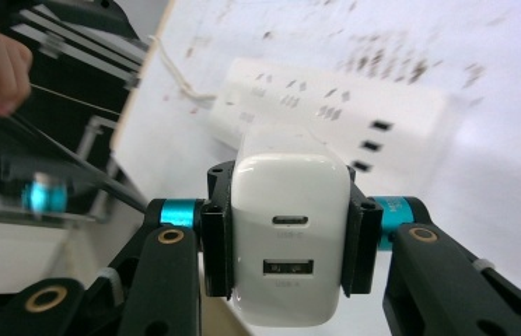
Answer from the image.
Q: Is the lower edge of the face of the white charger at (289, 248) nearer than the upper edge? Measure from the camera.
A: no
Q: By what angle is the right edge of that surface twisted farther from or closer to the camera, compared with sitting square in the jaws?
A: closer by 3 deg
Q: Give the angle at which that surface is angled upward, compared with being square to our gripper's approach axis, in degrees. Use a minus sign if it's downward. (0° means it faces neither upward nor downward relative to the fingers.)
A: 2
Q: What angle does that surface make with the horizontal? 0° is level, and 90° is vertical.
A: 51 deg
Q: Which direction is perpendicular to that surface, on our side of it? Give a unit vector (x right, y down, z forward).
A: [-0.01, 0.25, -0.97]
